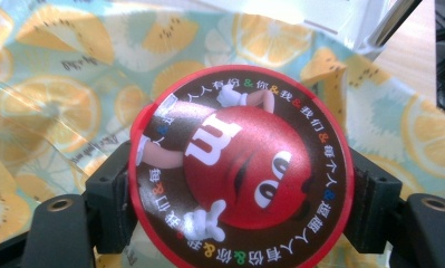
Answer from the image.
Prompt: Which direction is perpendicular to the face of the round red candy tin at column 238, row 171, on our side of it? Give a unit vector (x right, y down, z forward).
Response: x=0.06, y=-0.24, z=-0.97

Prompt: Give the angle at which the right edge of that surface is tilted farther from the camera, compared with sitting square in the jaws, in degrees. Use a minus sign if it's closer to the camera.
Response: 0

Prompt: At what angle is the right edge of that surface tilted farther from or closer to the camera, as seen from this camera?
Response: Farther from the camera by 7°

